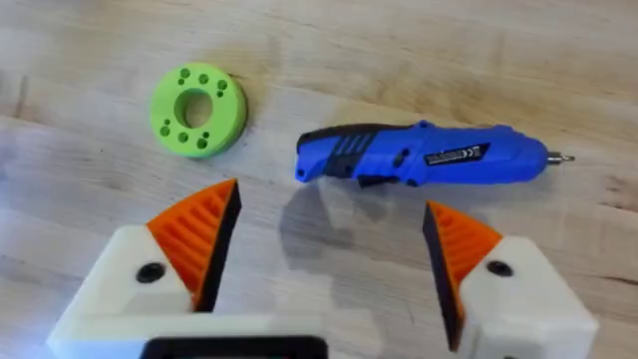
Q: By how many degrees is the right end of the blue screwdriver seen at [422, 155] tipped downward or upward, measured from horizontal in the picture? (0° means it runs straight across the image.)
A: Down by 2°
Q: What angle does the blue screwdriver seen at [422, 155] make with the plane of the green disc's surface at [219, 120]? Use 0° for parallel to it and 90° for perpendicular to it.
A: 1°
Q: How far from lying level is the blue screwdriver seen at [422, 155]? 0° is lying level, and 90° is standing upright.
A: 1°
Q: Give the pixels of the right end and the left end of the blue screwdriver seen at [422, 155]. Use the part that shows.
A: [574, 160] and [296, 150]
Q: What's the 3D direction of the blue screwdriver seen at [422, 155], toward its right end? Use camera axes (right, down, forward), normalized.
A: (0.99, 0.05, -0.15)
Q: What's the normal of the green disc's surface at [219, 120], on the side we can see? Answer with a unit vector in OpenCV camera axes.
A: (-0.12, -0.05, -0.99)
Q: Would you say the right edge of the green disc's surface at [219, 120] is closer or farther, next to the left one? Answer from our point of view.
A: Closer
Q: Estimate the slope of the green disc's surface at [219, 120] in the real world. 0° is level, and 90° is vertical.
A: 0°
